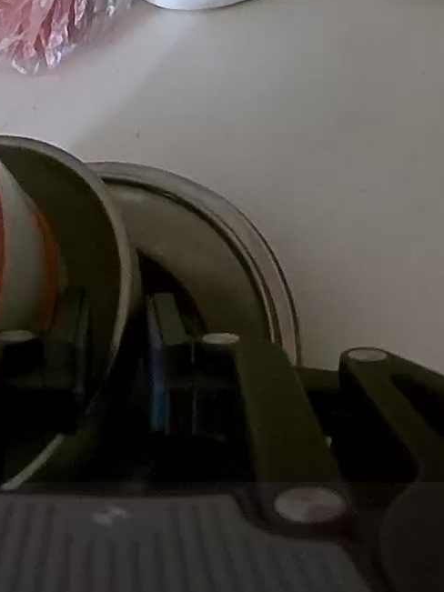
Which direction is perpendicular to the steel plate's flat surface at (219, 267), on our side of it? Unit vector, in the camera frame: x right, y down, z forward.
[-0.16, -0.49, -0.85]
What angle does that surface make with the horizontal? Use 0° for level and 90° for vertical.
9°
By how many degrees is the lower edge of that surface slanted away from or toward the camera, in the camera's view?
32° toward the camera
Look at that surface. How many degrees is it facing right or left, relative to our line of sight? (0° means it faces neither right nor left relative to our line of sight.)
11° left
